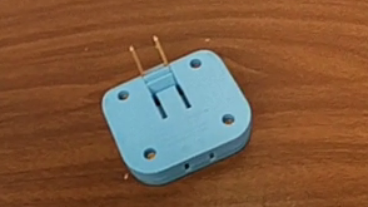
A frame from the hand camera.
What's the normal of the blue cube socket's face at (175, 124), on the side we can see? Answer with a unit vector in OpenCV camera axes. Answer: (-0.12, -0.51, -0.85)
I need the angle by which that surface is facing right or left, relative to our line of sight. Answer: left by 9 degrees
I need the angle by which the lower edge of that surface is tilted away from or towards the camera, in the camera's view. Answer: towards the camera by 28 degrees
